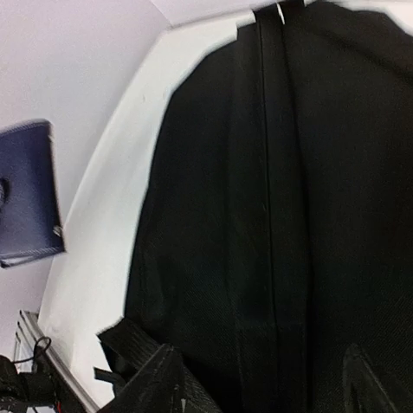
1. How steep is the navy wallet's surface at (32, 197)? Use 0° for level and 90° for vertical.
50 deg
